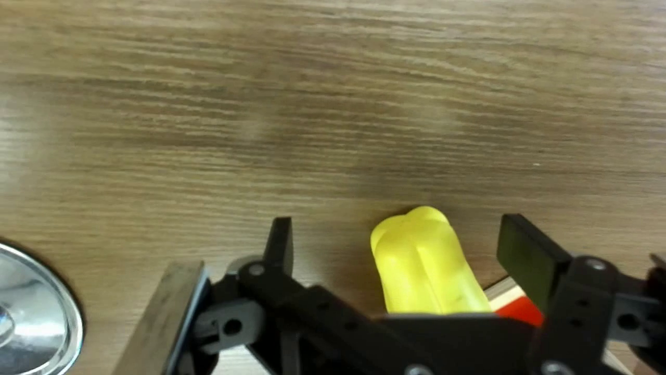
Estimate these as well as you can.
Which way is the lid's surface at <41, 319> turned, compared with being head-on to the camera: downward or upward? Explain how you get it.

Normal (right, down, forward): x=0.03, y=0.38, z=-0.92
Result: Down.

